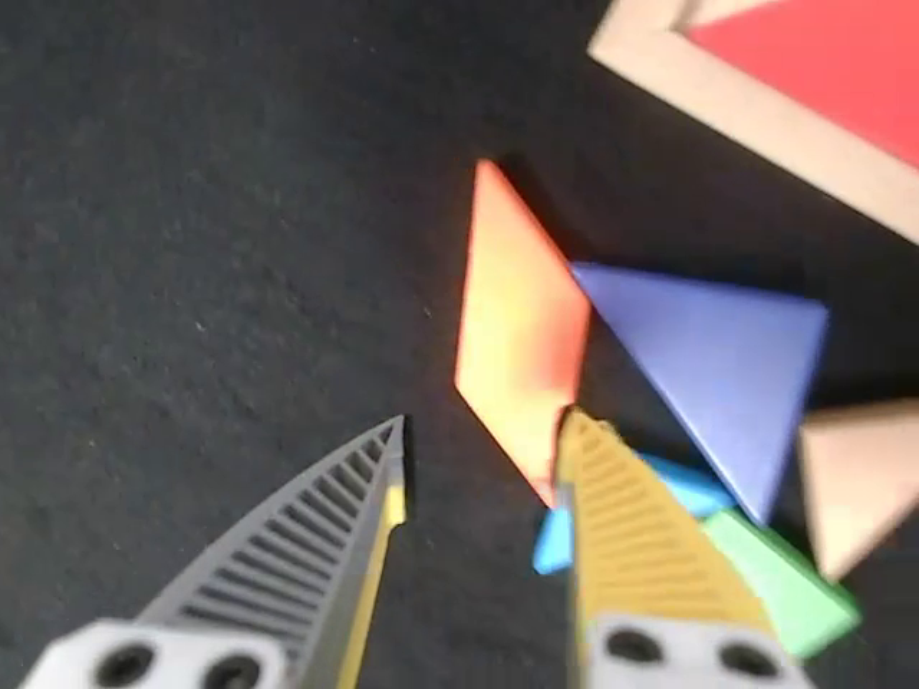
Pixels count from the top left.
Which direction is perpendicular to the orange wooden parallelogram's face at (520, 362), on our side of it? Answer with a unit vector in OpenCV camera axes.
x=-0.18, y=0.30, z=-0.94
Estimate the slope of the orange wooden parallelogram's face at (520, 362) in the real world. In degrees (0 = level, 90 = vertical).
1°
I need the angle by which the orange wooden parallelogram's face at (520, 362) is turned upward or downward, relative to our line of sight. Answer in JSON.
{"direction": "down", "degrees": 19}
